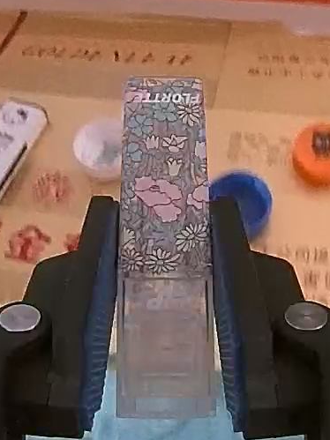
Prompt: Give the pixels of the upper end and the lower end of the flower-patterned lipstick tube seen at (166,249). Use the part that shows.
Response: (166,77) and (166,418)

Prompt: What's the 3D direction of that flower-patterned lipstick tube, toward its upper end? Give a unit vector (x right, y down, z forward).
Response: x=0.00, y=-0.95, z=0.30

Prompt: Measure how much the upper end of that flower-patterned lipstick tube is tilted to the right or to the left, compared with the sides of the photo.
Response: 0 degrees

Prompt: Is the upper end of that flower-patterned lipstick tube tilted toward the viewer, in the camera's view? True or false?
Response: false

